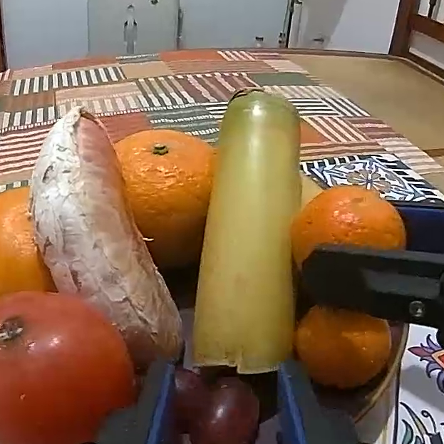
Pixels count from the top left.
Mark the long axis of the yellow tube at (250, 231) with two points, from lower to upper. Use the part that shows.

(235, 372) and (264, 90)

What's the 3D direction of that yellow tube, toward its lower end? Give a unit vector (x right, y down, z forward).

x=-0.12, y=0.91, z=-0.41

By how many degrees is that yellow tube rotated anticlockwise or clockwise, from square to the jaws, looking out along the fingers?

8 degrees clockwise

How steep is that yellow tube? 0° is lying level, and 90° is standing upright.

30 degrees

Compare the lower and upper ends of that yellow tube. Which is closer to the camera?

the lower end

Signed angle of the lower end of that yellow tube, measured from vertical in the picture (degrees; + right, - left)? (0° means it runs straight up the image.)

-6

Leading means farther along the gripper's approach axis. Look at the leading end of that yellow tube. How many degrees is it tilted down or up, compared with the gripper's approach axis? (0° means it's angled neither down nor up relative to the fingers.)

56 degrees up

